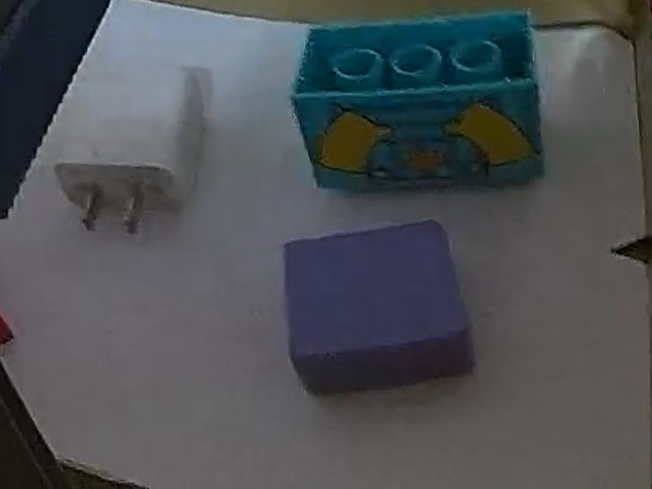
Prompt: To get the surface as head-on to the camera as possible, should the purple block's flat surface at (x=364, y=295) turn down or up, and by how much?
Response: turn it 32 deg down

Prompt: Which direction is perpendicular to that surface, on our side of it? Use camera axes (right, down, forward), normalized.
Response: x=-0.17, y=-0.58, z=-0.80

